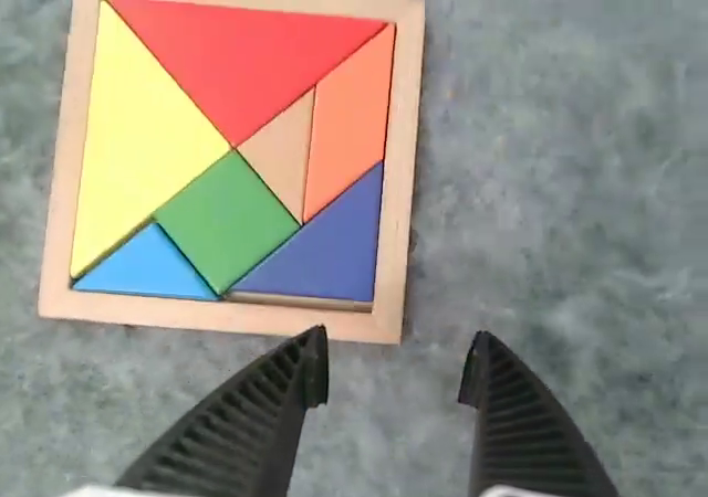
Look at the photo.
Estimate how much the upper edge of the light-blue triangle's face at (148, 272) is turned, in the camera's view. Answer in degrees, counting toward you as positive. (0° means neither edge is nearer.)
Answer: -4
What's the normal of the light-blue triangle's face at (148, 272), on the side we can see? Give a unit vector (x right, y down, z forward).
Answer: [-0.01, -0.10, -0.99]
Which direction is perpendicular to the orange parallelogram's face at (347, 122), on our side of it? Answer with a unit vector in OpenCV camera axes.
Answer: [0.01, -0.09, -1.00]
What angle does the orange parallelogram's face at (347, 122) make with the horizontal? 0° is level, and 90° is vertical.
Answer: 1°
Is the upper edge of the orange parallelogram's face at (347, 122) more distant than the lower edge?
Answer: Yep
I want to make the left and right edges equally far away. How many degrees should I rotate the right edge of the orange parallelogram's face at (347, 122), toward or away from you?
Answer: 0°
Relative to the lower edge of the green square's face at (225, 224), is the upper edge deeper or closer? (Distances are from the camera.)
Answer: Deeper
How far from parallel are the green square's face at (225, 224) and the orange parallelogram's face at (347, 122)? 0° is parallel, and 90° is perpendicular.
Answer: 1°
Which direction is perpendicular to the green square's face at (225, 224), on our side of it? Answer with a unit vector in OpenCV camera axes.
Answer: [0.01, -0.10, -0.99]
